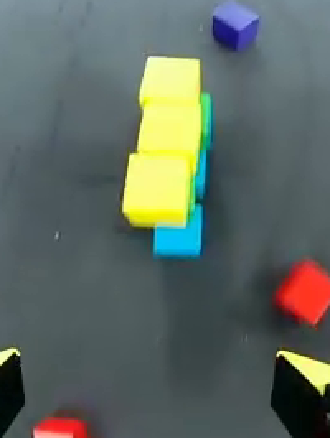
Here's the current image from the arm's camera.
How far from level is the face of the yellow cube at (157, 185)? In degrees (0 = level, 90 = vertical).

1°

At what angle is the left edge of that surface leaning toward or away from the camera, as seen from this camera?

5° away

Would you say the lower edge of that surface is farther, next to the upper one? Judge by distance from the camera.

No

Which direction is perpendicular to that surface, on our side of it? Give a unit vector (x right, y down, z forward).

x=-0.07, y=-0.24, z=-0.97

